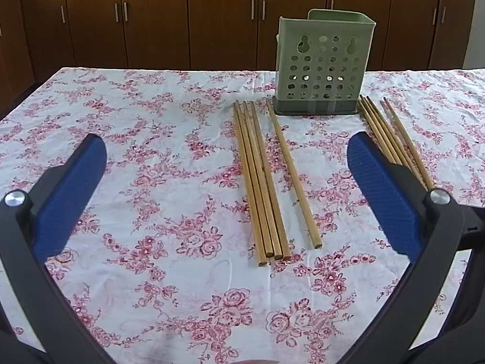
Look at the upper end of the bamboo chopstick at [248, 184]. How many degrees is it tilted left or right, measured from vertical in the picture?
Left by 10°
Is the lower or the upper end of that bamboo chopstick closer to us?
The lower end
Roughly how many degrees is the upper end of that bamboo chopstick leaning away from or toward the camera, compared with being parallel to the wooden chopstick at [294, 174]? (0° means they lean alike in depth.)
0°
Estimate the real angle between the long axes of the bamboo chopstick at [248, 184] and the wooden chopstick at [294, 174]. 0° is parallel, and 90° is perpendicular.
1°
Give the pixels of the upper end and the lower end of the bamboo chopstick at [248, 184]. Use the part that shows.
[233, 102] and [263, 265]
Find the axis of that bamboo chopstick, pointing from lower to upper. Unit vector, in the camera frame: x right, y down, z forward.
[-0.12, -0.71, 0.70]
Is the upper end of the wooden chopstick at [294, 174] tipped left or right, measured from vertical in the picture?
Left
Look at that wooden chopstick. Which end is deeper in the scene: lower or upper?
The upper end
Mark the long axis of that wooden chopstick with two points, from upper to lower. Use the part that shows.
[267, 101] and [318, 248]
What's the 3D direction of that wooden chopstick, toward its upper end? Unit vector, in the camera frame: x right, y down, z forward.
[-0.10, -0.71, 0.70]
